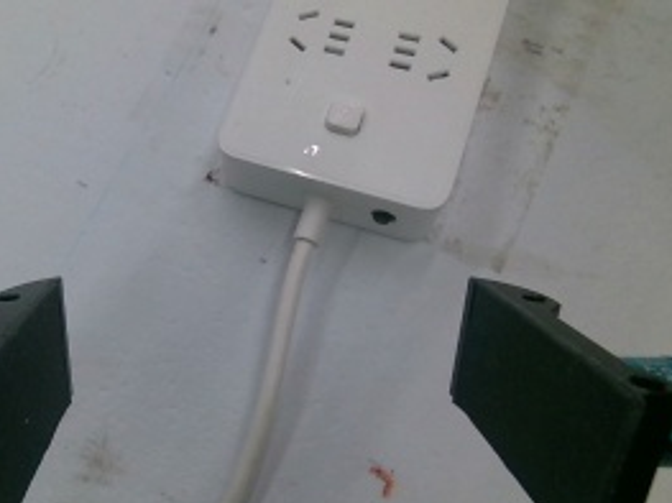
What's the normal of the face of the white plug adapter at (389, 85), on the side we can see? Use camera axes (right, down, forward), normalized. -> [0.08, -0.39, -0.92]
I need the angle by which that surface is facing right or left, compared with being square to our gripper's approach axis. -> Left by 9°.
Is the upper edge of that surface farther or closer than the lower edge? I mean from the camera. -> Farther.
